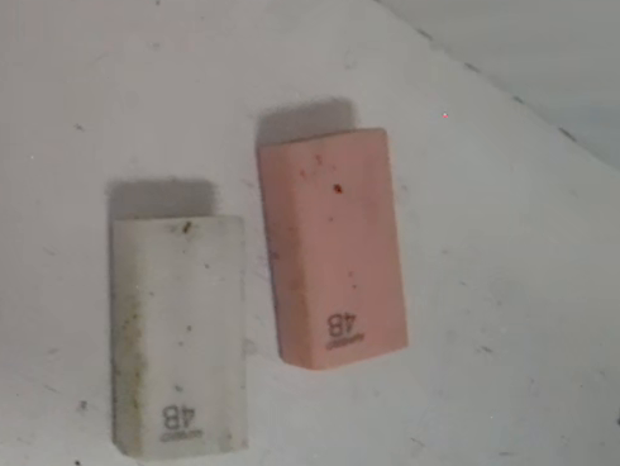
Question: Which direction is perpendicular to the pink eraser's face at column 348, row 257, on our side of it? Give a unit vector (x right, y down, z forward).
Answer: x=0.70, y=0.04, z=-0.71

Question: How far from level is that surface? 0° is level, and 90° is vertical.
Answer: 1 degree

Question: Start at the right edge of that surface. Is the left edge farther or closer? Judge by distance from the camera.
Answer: closer

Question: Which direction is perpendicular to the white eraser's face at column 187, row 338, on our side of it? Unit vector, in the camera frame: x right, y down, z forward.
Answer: x=0.71, y=0.03, z=-0.71

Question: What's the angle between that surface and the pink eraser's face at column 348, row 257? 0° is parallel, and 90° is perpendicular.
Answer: 0 degrees

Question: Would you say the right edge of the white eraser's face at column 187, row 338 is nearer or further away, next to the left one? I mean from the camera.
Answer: further away

